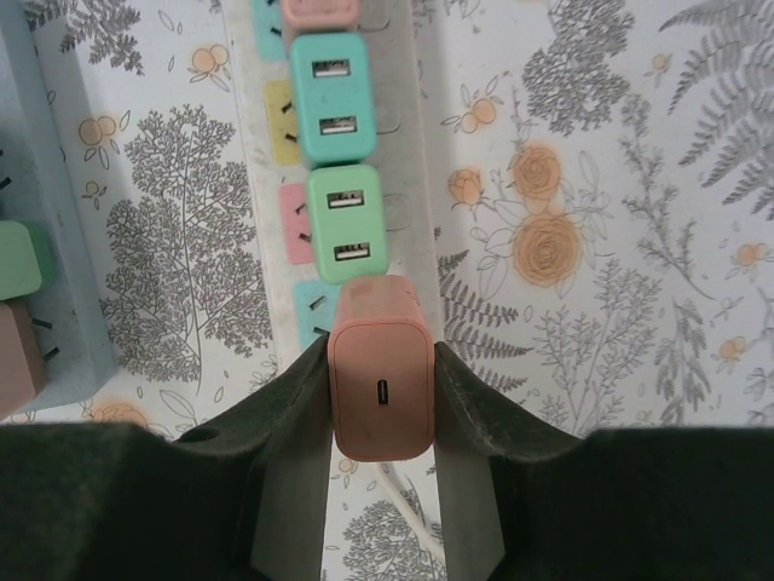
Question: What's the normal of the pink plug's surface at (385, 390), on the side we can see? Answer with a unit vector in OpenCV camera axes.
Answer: x=0.06, y=0.20, z=-0.98

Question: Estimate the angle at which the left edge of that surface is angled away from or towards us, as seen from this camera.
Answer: Towards us by 4 deg.

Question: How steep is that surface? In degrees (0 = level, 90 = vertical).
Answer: 7 deg.

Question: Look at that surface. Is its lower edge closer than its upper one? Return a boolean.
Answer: False

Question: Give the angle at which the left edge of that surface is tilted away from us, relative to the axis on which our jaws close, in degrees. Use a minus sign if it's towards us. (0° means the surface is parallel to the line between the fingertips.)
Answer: -4

